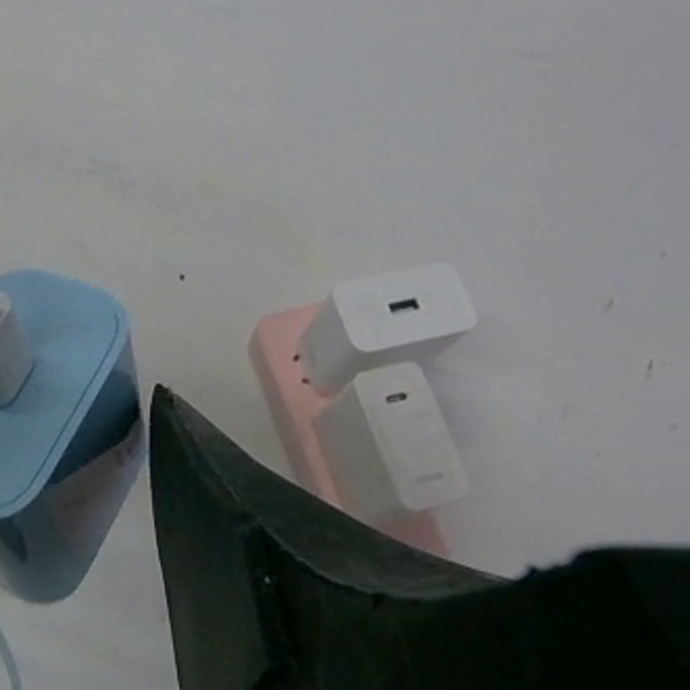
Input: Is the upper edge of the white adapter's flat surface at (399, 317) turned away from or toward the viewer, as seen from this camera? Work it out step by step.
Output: Normal (right, down, forward): [0.31, -0.38, -0.87]
Result: Away from the viewer
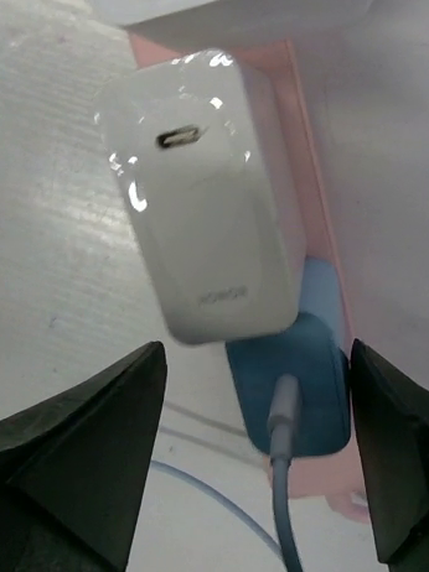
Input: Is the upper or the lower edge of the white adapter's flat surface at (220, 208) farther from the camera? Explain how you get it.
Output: Normal (right, down, forward): [-0.03, 0.30, -0.95]
Result: The lower edge
